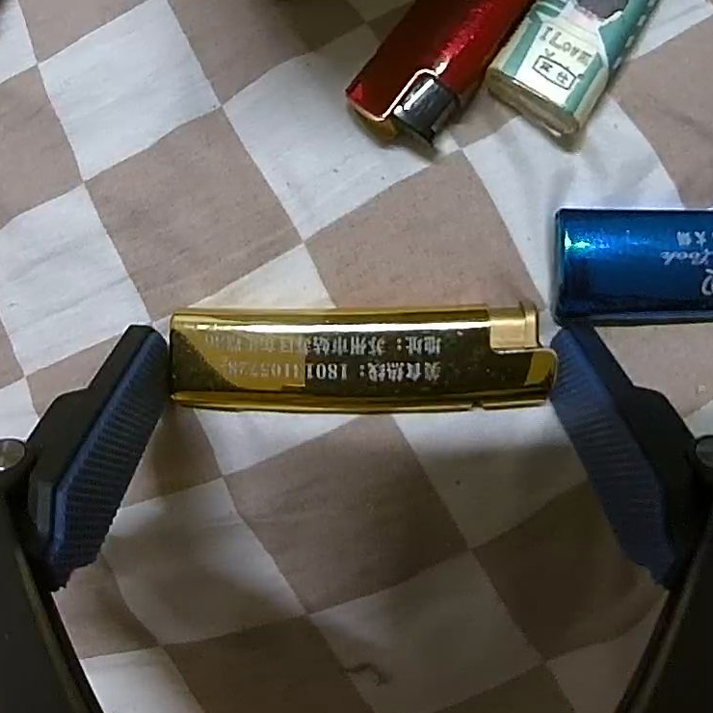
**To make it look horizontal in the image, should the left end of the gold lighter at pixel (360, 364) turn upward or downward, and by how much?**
0°

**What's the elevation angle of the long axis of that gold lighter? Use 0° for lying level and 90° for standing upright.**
1°

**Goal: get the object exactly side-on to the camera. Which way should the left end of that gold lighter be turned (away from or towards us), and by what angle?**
Turn it towards us by 6°

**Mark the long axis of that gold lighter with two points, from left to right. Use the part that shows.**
(166, 357) and (553, 357)

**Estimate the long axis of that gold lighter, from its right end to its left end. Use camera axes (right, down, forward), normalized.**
(-1.00, 0.00, 0.10)

